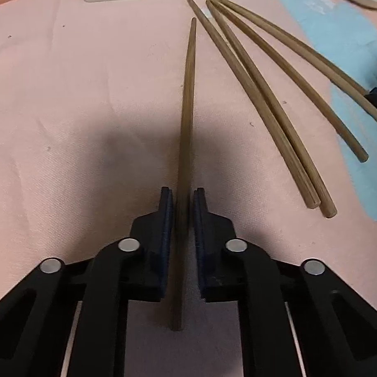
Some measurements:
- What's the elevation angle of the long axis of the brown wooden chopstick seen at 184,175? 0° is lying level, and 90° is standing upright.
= 0 deg
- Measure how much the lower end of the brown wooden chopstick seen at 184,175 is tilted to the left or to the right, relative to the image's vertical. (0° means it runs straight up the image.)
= 3 deg left
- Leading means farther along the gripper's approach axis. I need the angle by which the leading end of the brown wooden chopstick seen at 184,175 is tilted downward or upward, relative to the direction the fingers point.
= 40 deg up
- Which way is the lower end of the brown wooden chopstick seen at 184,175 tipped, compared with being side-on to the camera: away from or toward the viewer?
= Toward
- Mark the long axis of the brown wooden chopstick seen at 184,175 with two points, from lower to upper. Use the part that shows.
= 175,330 and 192,17
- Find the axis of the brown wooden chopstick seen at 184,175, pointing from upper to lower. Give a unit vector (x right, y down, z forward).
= [-0.04, 0.93, -0.37]
